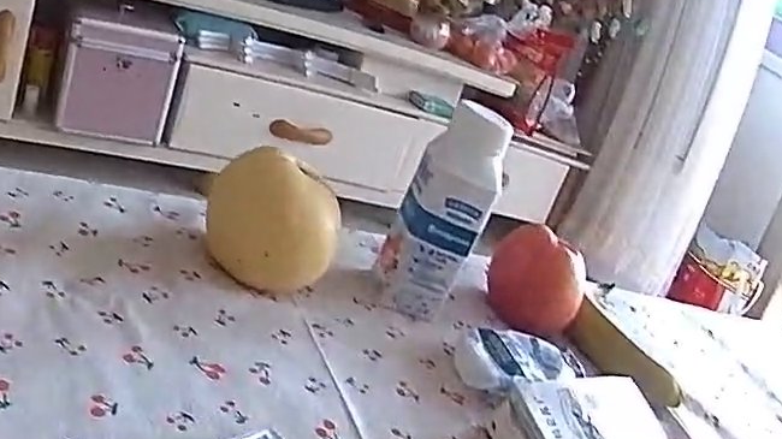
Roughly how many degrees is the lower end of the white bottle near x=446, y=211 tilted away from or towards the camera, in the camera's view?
Away from the camera by 13°.
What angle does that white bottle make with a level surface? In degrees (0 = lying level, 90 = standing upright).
86°.
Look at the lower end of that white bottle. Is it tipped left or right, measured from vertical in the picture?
Left.
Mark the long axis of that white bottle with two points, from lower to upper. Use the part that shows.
x=397, y=311 and x=489, y=110
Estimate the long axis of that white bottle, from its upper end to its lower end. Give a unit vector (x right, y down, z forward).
x=-0.42, y=0.87, z=0.27
